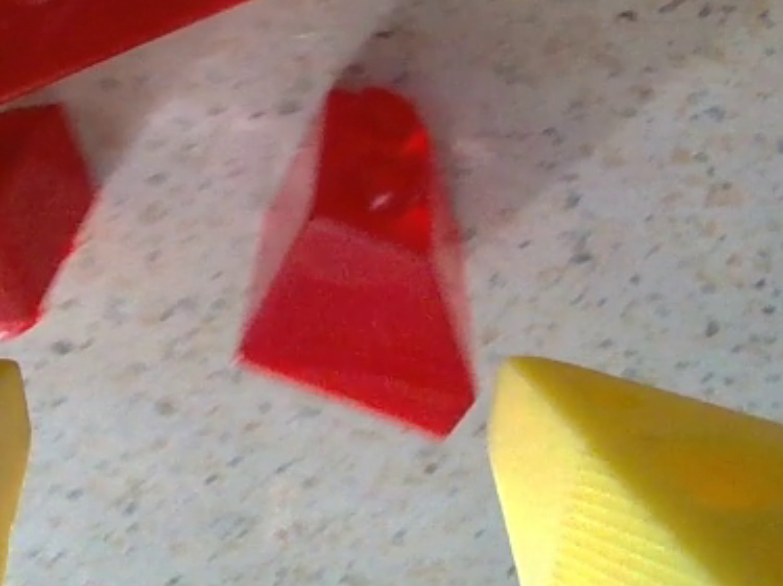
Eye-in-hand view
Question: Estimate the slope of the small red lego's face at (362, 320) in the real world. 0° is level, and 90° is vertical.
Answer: 2°.

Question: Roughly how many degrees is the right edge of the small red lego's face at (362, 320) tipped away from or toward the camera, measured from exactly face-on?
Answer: 2° toward the camera.

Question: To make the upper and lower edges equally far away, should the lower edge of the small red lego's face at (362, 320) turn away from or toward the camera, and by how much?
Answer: Turn it 43° toward the camera.

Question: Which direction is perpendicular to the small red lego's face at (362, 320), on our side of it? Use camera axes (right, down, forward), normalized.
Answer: (0.00, 0.65, -0.76)

